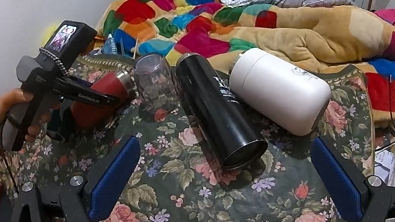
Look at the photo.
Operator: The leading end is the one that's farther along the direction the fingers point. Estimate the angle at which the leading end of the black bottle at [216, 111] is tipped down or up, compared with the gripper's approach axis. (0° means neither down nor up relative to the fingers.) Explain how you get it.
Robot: Ends: upper [183, 56]; lower [249, 164]
Axis, lower to upper (right, down, forward): (-0.35, -0.68, 0.65)
Fingers: (0.12, -0.39, 0.91)
Result: 25° up.
